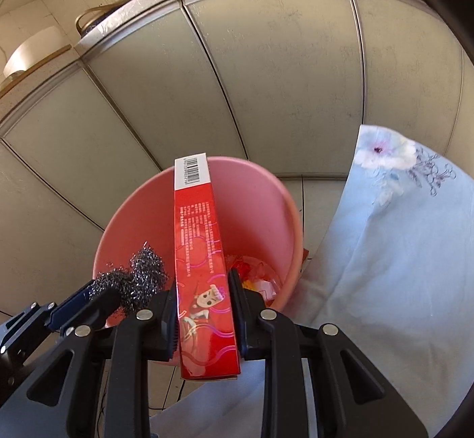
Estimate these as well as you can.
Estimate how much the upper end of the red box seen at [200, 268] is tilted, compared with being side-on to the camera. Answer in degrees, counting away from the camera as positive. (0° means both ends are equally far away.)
34
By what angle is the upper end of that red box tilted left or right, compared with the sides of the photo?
Left by 6°
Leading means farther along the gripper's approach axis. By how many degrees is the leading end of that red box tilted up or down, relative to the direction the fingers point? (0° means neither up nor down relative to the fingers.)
Up by 38°
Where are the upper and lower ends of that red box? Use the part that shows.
[190, 154] and [212, 379]
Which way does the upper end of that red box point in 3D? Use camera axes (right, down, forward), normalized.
x=-0.19, y=-0.78, z=0.59
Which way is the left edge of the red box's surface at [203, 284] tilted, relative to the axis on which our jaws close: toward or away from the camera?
Away
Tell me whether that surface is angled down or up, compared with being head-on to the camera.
Up
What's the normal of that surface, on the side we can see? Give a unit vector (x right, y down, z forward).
x=-0.05, y=-0.59, z=-0.80
